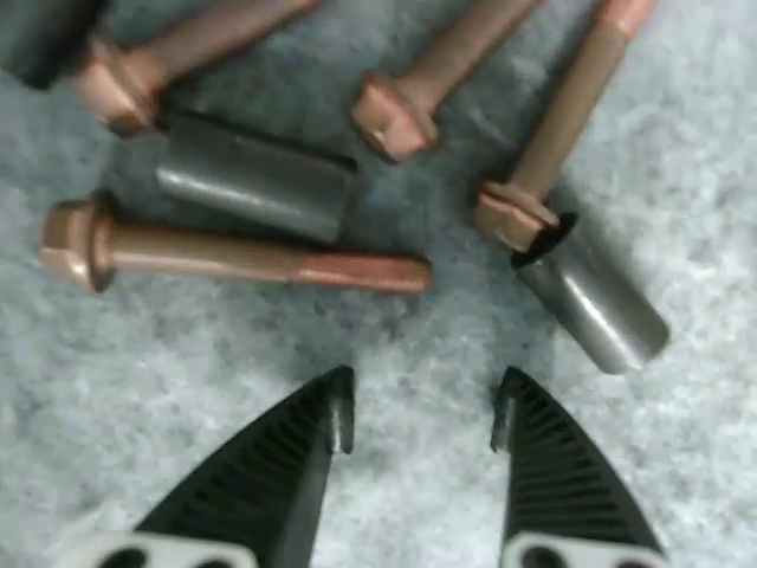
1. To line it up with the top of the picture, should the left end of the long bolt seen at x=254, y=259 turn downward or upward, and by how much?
turn it 6 degrees down
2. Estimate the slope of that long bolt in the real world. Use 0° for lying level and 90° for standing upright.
3 degrees
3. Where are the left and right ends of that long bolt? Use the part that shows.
x=40, y=235 and x=431, y=279
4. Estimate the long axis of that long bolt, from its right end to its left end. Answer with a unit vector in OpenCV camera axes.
[-0.98, -0.11, -0.15]
